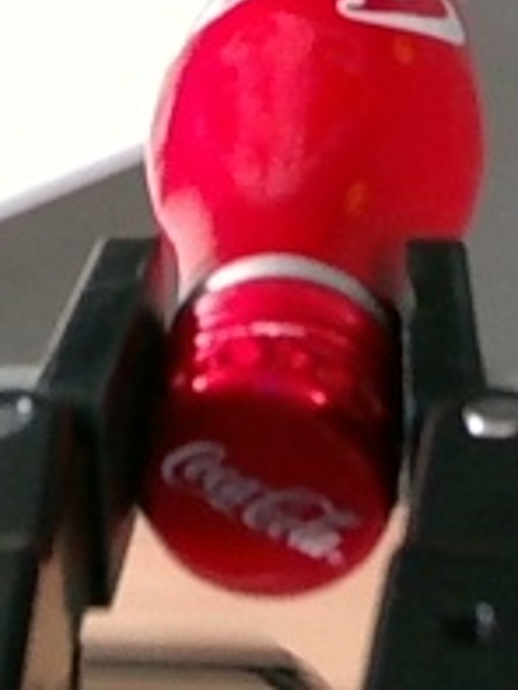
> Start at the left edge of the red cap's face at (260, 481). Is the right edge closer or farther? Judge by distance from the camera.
closer
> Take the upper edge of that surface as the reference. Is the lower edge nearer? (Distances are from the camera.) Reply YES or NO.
NO
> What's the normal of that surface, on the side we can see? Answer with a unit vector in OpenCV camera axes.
(-0.14, 0.58, -0.80)
